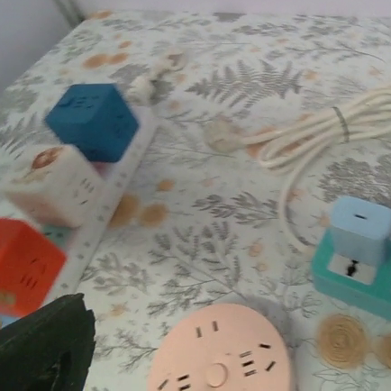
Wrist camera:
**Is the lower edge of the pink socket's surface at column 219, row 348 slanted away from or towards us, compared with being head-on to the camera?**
towards us

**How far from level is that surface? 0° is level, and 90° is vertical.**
0°

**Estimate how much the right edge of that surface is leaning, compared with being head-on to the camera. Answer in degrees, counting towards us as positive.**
18

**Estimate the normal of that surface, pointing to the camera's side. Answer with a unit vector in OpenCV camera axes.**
x=-0.33, y=-0.59, z=-0.74

